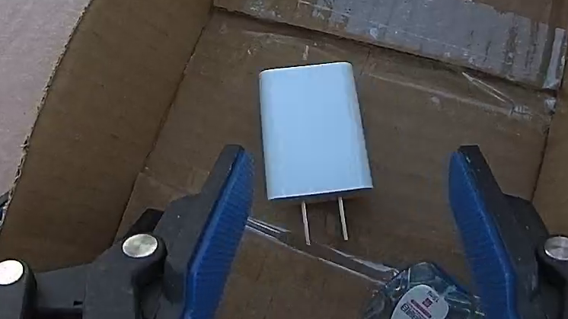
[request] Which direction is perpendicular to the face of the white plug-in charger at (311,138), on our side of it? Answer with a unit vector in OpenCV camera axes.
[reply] x=-0.16, y=-0.25, z=-0.95
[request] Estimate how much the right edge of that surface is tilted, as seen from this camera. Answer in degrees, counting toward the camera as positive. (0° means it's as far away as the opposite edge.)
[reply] 7
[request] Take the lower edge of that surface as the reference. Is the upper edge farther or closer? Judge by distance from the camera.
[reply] Farther
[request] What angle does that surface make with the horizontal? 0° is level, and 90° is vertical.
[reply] 10 degrees
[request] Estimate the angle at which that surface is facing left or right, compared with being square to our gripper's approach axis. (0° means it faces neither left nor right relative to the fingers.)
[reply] 3 degrees left
